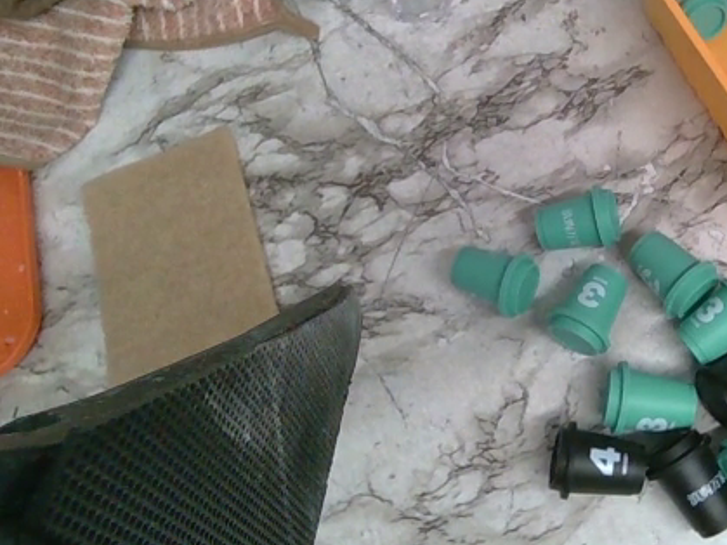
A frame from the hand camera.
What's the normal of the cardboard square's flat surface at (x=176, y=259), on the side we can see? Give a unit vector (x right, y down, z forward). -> [-0.36, -0.32, -0.87]
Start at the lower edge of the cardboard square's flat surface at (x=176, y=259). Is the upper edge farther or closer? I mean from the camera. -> Farther.
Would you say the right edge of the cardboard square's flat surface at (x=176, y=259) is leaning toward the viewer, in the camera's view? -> Yes.
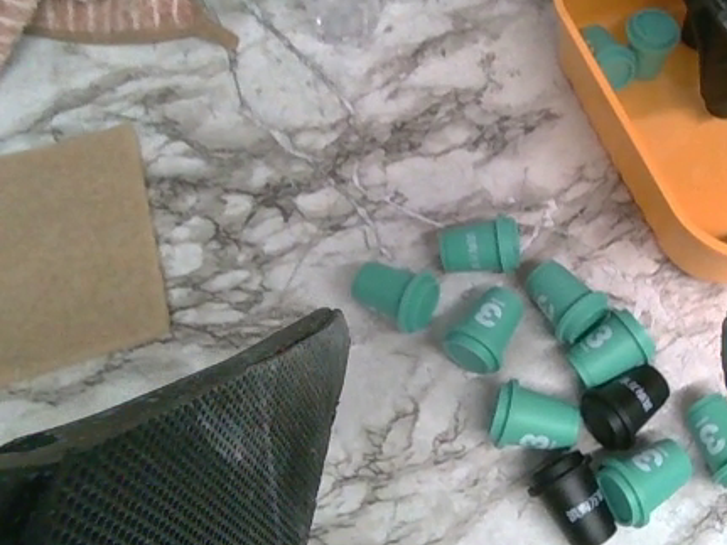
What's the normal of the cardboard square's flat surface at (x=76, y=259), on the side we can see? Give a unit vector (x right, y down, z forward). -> [-0.19, -0.41, -0.89]
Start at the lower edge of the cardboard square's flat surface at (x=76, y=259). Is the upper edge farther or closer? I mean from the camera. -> Farther.
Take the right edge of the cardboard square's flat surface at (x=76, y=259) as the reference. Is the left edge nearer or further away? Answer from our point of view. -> Further away.
